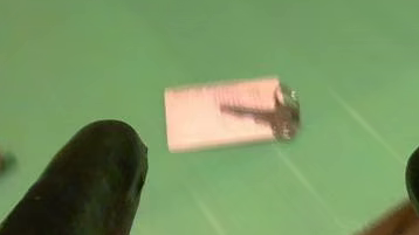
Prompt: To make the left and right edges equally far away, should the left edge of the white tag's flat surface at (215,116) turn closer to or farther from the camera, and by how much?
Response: Turn it 4° closer to the camera.

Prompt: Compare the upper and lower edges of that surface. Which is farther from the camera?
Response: Upper.

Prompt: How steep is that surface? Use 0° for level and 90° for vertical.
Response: 1°.

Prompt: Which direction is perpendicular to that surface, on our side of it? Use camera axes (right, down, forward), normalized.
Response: (-0.06, -0.66, -0.75)

